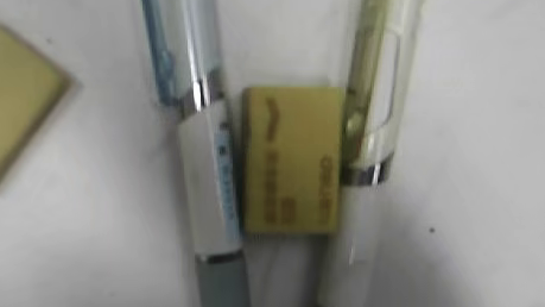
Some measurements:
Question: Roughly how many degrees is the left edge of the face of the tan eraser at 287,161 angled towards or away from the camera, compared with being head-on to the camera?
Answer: 14° towards

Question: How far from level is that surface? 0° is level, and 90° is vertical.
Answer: 4°

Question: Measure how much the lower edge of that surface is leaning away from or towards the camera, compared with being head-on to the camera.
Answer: 2° towards

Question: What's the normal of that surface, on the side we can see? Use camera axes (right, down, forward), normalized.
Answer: x=0.21, y=-0.04, z=-0.98

